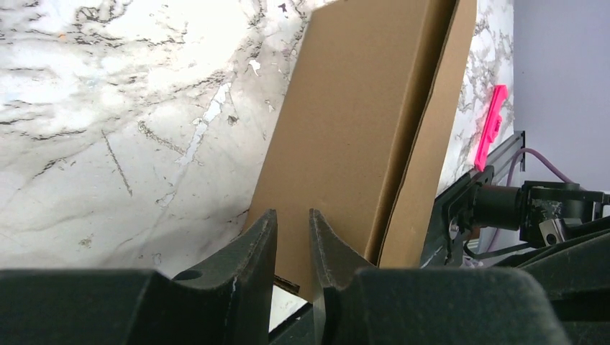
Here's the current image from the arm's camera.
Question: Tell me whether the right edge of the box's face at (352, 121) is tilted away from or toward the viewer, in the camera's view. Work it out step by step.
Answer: Normal (right, down, forward): (-0.64, -0.30, -0.71)
Result: toward

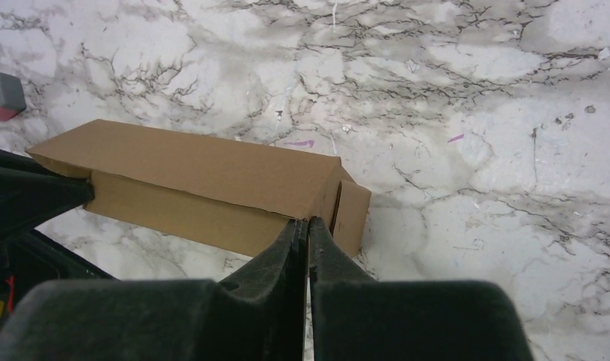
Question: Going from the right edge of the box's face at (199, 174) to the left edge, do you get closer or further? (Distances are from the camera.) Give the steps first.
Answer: Normal (right, down, forward): (-0.11, -0.74, -0.66)
Result: further

